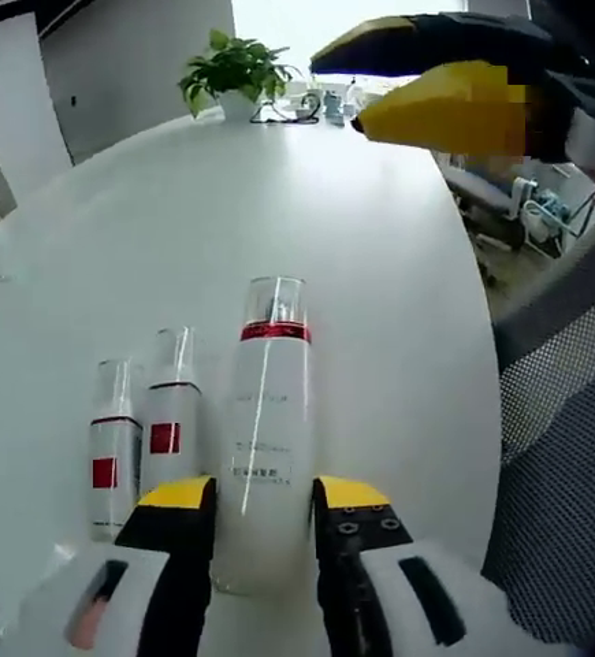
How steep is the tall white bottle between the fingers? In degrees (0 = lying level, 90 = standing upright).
3 degrees
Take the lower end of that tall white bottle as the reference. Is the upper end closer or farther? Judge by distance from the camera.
farther
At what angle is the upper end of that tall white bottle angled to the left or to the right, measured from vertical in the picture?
right by 4 degrees
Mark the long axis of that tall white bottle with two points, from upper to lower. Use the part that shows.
<278, 277> and <257, 595>
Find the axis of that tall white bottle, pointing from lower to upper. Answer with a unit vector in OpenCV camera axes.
x=0.00, y=-0.80, z=0.60
